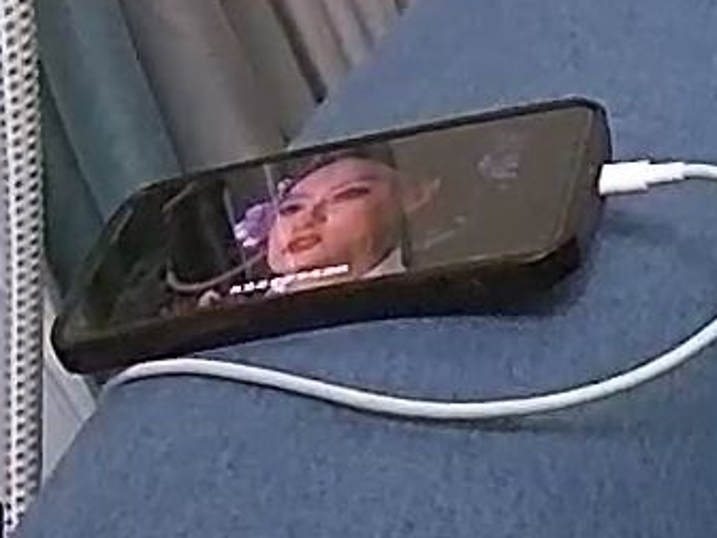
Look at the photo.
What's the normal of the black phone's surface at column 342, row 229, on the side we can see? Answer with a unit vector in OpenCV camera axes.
x=-0.34, y=-0.77, z=-0.55
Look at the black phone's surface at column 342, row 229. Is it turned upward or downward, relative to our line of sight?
upward
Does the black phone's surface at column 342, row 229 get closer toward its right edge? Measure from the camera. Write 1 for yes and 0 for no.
1
